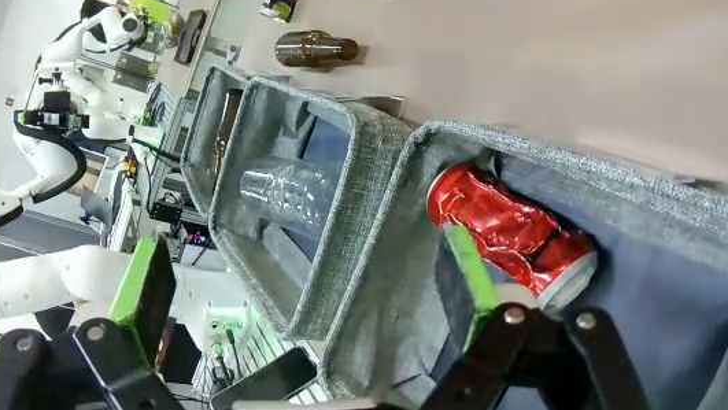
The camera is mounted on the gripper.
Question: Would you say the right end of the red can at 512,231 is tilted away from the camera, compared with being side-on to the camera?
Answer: no

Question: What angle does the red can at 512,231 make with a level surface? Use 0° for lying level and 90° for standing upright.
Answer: 5°

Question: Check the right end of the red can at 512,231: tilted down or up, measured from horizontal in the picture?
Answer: down

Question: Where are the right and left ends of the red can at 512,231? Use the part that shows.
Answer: 583,289 and 439,175

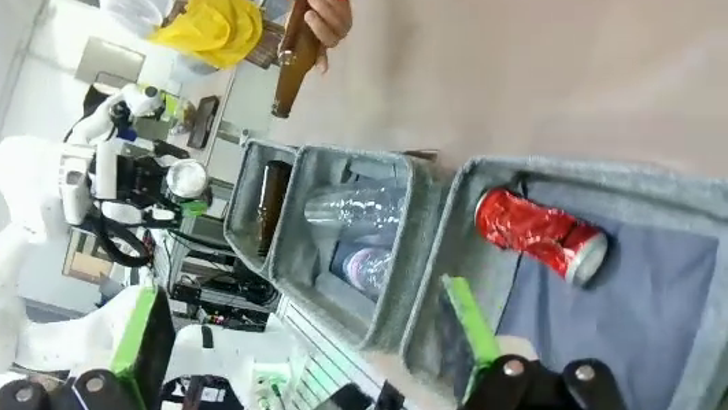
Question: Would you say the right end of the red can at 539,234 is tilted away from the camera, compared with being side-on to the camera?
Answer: no

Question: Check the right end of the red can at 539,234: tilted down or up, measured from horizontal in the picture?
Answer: down

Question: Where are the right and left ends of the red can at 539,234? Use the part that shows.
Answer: 601,262 and 477,206

